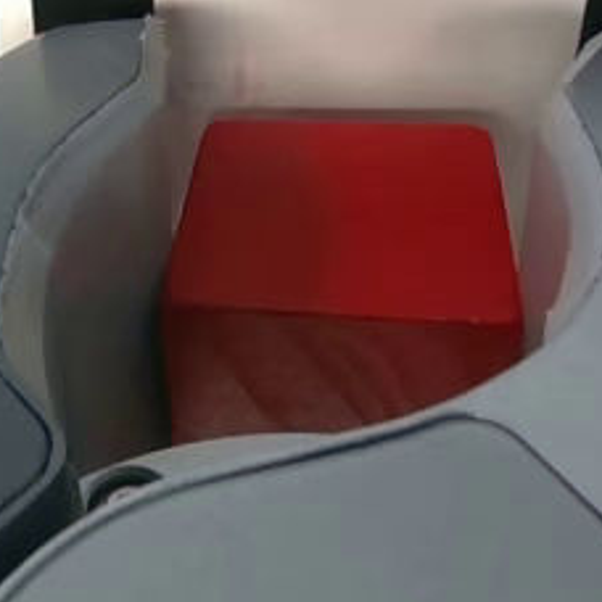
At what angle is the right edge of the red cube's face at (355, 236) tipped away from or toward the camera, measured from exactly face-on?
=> Away by 4 deg.
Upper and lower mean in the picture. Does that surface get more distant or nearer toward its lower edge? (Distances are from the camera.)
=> Nearer.
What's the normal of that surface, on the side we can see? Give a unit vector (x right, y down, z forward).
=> (0.02, -0.67, -0.74)
